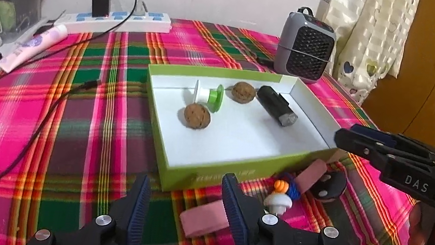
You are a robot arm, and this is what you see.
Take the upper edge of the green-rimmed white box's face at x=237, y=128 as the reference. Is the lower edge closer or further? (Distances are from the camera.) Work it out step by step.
Normal (right, down, forward): (0.28, -0.70, -0.65)
Result: closer
